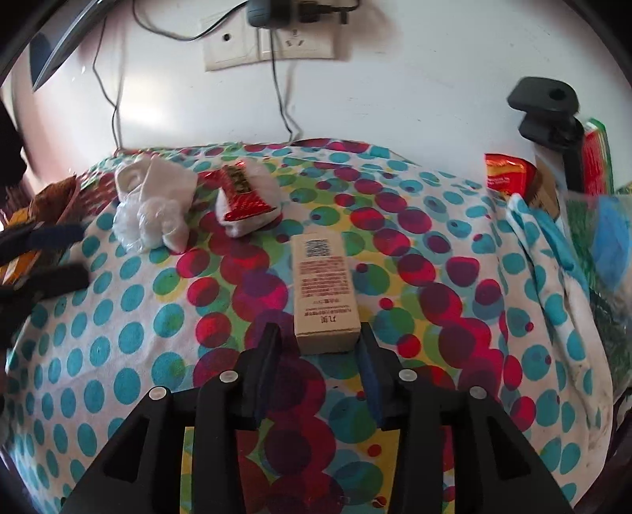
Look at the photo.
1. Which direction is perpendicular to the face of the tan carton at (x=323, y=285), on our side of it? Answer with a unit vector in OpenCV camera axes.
(-0.03, -0.60, -0.80)
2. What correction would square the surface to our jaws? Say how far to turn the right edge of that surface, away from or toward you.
turn it away from me by 2 deg
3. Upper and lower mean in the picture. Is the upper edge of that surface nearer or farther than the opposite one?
farther
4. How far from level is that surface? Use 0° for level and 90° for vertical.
4 deg
